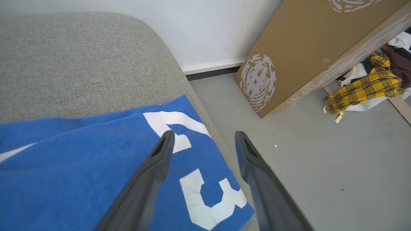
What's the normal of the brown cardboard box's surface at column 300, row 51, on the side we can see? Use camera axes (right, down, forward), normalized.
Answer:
[-0.82, 0.28, -0.50]
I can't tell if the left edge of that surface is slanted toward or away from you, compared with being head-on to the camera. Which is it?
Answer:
away
